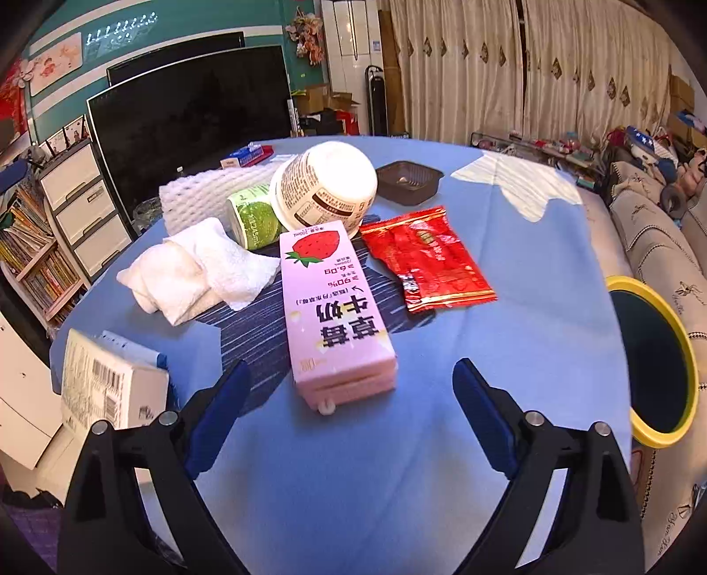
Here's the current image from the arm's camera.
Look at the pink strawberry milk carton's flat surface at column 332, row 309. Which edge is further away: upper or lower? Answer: Upper
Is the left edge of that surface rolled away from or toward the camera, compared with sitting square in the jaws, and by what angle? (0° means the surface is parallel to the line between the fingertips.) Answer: 7 degrees away
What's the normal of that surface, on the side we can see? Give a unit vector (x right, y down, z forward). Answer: x=-0.11, y=-0.69, z=-0.72
